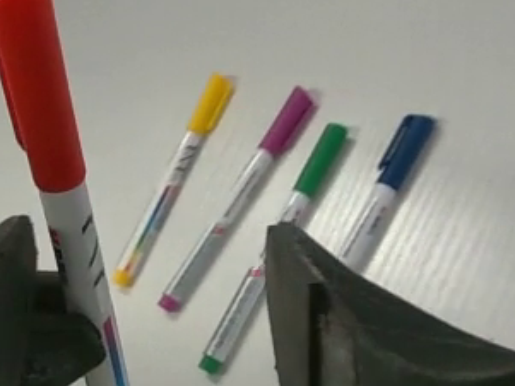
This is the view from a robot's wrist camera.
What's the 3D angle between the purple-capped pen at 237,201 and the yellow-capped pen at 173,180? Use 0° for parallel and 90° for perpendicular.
8 degrees.
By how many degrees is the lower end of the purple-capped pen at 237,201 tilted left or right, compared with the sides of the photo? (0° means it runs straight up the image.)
33 degrees left.
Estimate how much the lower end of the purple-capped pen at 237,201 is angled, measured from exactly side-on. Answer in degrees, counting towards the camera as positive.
6
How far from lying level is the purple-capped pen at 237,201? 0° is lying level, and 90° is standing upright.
1 degree.
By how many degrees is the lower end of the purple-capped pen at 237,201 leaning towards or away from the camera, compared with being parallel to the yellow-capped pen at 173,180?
4 degrees away.
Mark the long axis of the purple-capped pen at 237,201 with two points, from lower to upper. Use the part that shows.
167,311 and 307,92
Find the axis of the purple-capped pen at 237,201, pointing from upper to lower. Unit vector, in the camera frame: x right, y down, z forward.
(-0.53, 0.84, -0.13)
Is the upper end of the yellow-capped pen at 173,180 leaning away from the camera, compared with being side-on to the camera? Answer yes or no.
Yes.
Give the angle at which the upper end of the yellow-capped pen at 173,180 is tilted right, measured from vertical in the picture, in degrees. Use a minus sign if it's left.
27
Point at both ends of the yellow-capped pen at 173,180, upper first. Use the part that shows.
225,76 and 119,285
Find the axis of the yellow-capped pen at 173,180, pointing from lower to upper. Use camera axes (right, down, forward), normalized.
(0.42, -0.89, 0.20)
